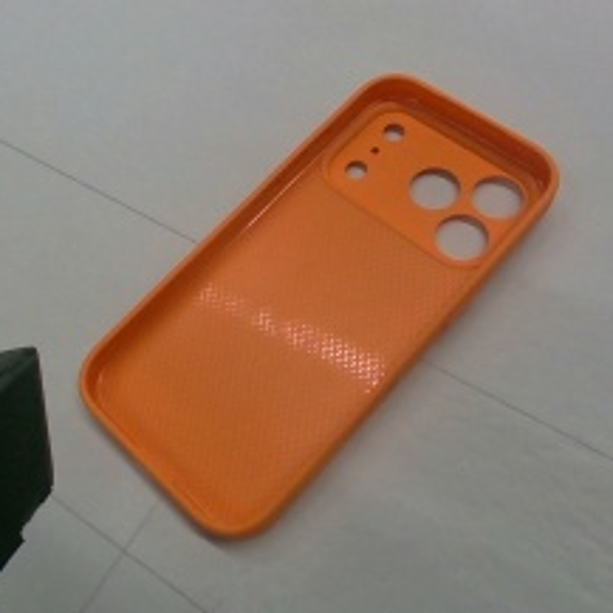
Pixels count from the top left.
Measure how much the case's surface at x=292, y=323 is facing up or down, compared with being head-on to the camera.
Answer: 23° up
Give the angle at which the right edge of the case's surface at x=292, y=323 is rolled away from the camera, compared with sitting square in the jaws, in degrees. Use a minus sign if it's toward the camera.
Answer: -6
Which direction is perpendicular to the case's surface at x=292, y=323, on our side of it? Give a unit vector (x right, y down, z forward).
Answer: (-0.08, -0.41, -0.91)
